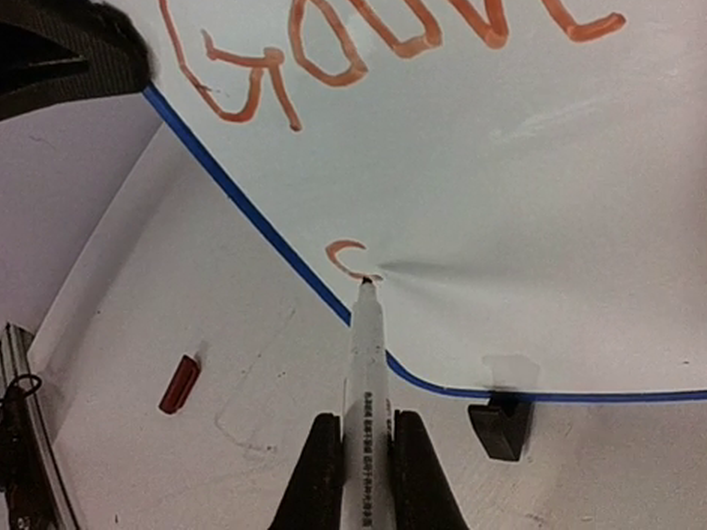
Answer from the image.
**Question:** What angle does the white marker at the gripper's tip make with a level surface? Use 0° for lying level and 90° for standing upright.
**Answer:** 26 deg

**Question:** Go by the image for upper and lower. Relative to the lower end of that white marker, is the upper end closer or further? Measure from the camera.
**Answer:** Further

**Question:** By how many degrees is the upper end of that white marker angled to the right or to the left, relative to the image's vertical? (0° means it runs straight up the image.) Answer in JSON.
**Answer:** {"direction": "none", "degrees": 0}

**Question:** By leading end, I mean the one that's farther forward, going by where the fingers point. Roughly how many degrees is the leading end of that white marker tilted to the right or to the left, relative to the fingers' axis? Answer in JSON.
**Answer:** {"direction": "none", "degrees": 0}

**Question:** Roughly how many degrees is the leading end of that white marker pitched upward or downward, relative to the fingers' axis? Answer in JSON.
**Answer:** {"direction": "down", "degrees": 7}

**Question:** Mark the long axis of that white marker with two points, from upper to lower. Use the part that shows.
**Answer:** 368,280 and 367,529

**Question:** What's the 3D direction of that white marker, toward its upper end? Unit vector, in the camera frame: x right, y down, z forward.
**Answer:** (0.03, -0.50, 0.87)

